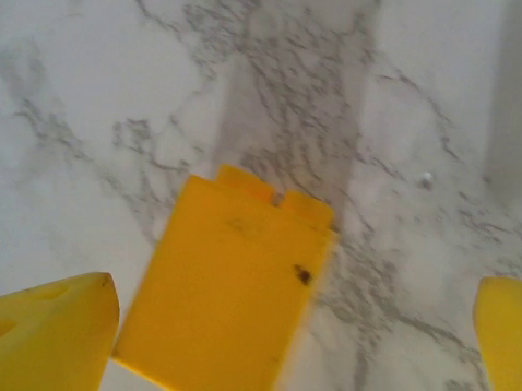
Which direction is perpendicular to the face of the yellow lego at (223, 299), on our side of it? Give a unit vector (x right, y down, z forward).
x=-0.22, y=-0.10, z=-0.97
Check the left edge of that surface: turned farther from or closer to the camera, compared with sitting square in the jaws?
Farther.
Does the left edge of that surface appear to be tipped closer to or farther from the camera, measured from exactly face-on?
Farther.
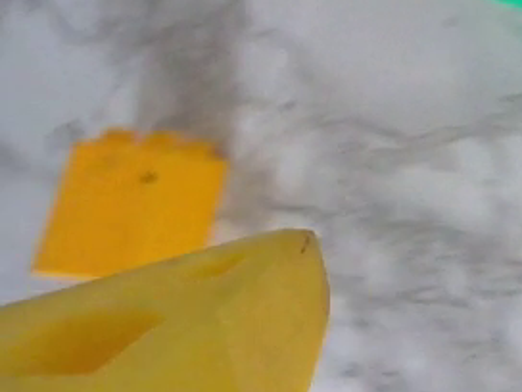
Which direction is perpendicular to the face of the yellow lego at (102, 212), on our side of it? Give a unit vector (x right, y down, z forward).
x=-0.53, y=-0.13, z=-0.84
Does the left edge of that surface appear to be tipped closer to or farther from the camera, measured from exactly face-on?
Farther.
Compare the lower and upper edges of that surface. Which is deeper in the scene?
Upper.
